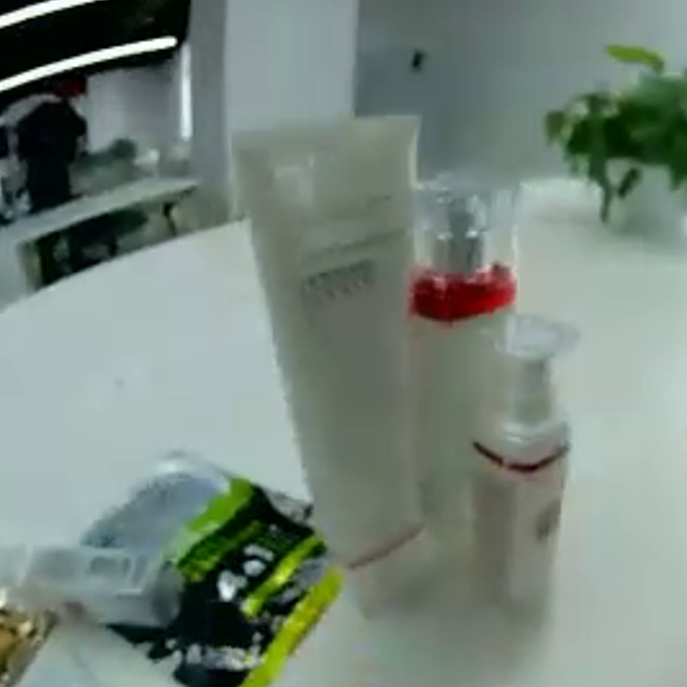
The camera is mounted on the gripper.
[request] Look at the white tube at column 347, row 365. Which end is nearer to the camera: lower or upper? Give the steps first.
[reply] Ends: upper column 334, row 123; lower column 384, row 607
Axis, lower to upper (right, down, forward): [-0.11, -0.93, -0.36]
Result: upper
